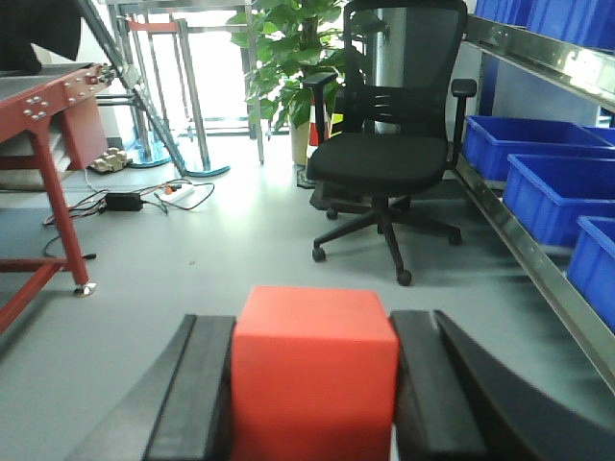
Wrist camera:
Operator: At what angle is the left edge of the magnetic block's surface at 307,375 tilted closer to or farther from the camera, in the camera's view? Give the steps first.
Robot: Normal (right, down, forward): [-0.01, 0.16, -0.99]
Result: 0 degrees
